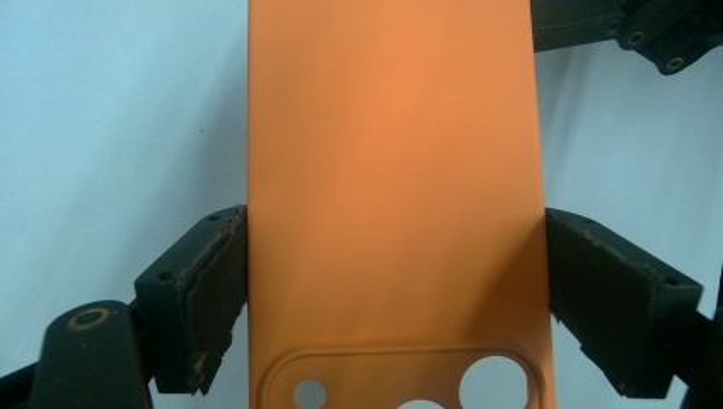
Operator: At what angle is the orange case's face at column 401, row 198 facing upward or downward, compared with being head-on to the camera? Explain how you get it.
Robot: Normal (right, down, forward): [0.02, -0.08, -1.00]
Result: Up by 6 deg.
